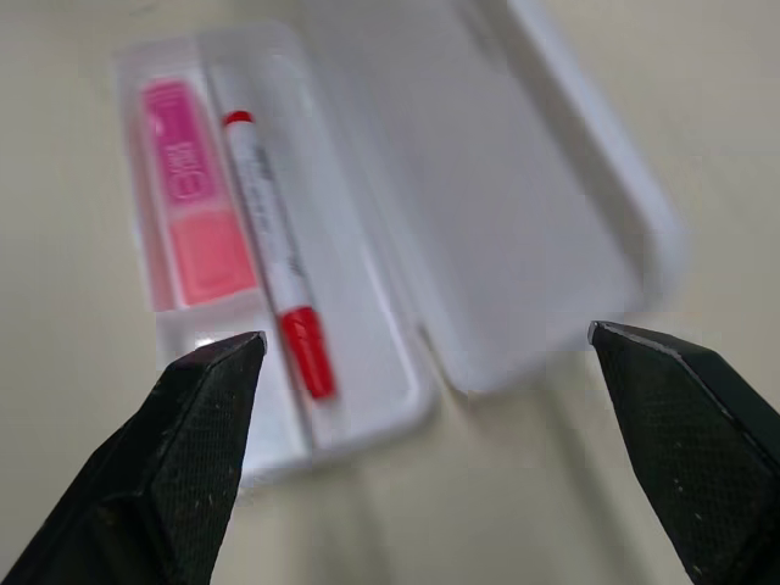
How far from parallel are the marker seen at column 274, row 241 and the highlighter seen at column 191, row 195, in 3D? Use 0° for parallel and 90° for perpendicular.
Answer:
1 degree
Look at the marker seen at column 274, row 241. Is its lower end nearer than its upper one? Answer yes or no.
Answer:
yes
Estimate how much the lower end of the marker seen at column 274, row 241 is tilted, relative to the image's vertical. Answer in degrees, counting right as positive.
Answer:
17
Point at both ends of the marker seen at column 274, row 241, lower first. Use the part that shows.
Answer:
column 323, row 399 and column 221, row 66
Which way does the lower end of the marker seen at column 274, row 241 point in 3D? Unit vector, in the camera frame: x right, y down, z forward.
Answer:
(0.34, 0.89, -0.30)
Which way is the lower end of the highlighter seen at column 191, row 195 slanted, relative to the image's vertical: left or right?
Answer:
right
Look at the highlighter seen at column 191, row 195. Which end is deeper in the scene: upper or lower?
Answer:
upper
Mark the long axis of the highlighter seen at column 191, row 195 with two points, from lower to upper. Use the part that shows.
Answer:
column 216, row 300 and column 165, row 79
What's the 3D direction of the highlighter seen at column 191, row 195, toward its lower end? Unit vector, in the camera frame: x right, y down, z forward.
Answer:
(0.33, 0.89, -0.32)
